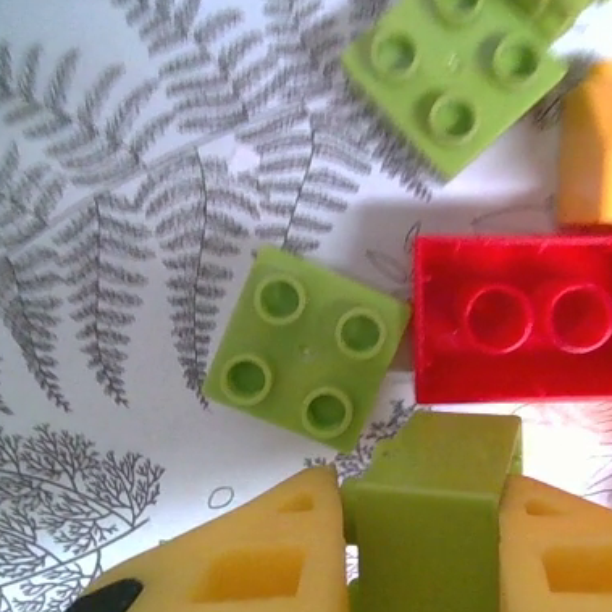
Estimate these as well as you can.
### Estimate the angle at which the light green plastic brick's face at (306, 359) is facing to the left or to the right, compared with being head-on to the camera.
to the left by 8°

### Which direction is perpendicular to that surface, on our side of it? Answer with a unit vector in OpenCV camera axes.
[-0.14, 0.05, -0.99]

